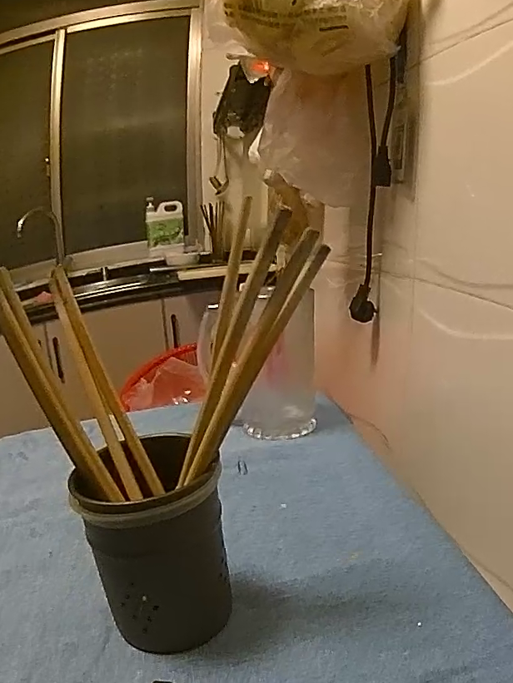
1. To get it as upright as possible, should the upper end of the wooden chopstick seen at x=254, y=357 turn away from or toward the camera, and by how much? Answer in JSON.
{"turn": "toward", "degrees": 9}
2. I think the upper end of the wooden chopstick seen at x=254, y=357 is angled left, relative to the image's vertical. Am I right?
no
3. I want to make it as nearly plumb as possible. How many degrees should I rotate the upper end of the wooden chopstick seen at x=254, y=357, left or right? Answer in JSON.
{"turn": "left", "degrees": 30}
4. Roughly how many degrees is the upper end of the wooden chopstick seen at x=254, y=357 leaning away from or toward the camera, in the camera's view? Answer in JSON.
{"direction": "toward", "degrees": 5}
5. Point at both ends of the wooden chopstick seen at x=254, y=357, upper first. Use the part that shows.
x=324, y=235 and x=191, y=485
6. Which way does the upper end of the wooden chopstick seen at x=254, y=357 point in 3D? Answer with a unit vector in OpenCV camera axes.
x=0.46, y=-0.89, z=-0.05
